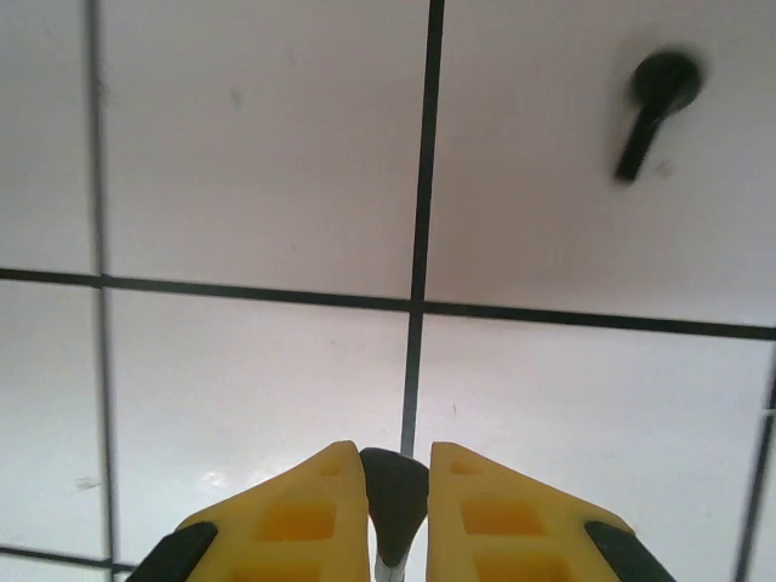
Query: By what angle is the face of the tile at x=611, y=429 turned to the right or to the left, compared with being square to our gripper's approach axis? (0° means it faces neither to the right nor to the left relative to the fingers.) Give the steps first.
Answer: Normal (right, down, forward): x=-0.12, y=0.14, z=-0.98
Fingers: x=0.00, y=-0.44, z=0.90
Result: 7 deg to the left
